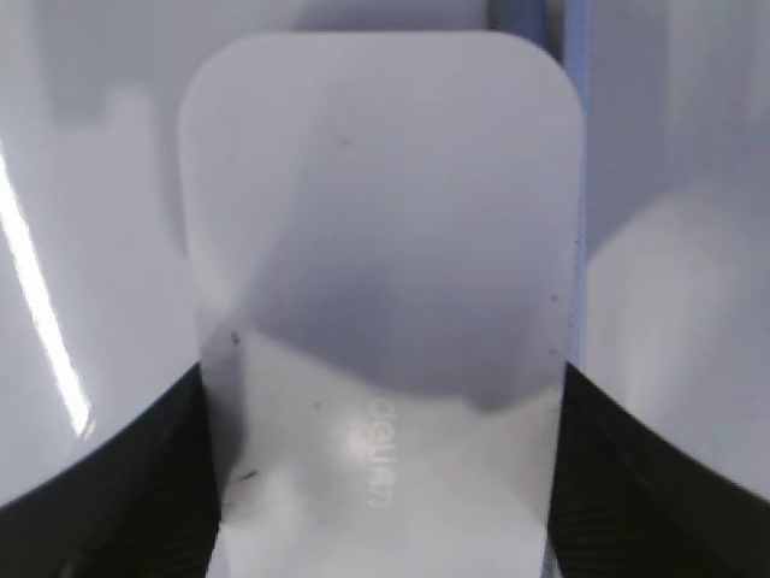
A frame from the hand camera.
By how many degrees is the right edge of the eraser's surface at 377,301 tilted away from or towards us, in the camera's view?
1° away
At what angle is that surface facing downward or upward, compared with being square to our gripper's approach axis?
8° up
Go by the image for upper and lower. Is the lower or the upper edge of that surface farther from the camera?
Lower
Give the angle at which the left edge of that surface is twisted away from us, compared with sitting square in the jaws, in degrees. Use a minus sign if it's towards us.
0
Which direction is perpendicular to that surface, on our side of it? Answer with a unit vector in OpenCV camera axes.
x=0.02, y=0.32, z=-0.95
